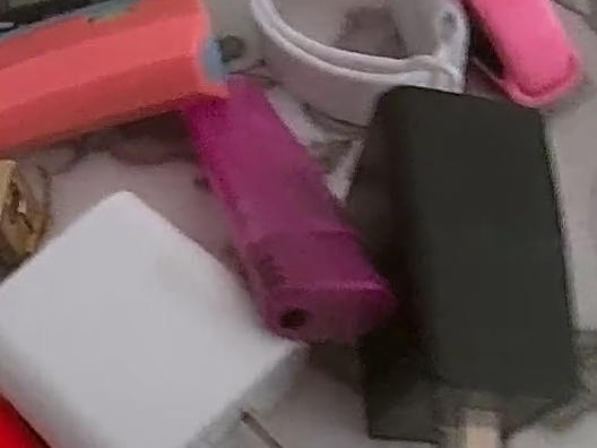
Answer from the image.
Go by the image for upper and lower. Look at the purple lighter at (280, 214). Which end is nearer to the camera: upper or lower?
lower

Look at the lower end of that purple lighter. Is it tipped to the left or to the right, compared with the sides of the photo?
right

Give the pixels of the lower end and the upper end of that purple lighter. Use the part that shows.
(346, 345) and (208, 88)

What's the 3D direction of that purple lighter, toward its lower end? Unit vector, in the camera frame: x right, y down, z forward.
x=0.30, y=0.57, z=-0.76

